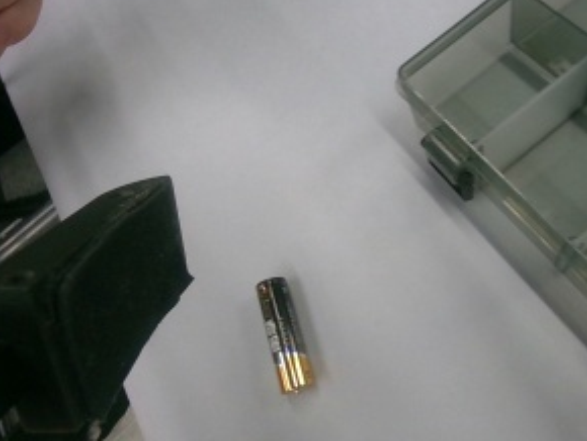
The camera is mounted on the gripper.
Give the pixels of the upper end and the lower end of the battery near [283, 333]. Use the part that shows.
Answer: [269, 279] and [298, 391]
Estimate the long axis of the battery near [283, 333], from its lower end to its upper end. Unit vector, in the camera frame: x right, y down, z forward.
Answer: (-0.26, -0.88, 0.39)
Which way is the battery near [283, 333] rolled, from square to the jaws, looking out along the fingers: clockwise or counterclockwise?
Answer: Counterclockwise
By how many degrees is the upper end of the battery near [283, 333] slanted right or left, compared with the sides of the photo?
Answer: 15° left
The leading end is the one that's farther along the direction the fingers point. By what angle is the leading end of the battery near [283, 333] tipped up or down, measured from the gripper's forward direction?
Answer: 48° up
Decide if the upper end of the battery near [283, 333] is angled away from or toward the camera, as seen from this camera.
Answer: Away from the camera
